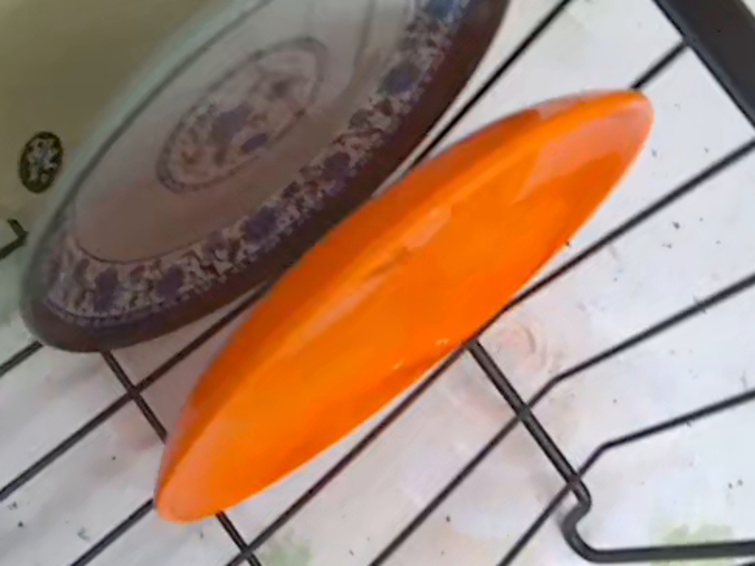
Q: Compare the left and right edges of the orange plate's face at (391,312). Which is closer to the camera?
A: left
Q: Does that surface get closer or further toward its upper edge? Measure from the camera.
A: closer
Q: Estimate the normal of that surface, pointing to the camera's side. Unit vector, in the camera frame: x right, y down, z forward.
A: (0.60, 0.74, -0.29)
